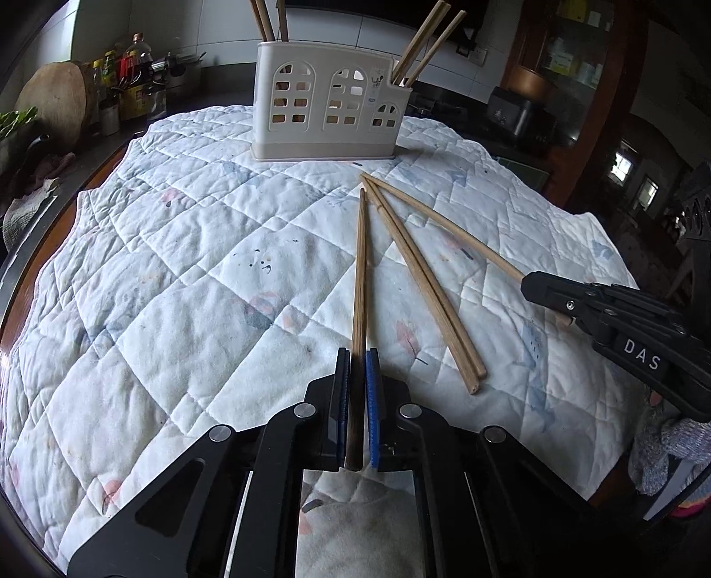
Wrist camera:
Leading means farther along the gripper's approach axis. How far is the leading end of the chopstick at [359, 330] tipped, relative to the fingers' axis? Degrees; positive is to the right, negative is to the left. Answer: 2
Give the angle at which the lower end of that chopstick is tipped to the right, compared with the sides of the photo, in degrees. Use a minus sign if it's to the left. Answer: -2
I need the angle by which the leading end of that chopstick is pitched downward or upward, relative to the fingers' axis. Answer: 31 degrees up.
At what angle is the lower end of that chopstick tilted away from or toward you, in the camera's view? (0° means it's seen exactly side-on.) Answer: 47 degrees toward.
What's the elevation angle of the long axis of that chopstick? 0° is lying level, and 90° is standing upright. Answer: 1 degree.
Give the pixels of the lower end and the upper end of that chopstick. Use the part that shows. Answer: [353, 471] and [363, 188]
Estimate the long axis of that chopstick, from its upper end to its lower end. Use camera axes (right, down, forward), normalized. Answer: (-0.04, 0.73, -0.68)
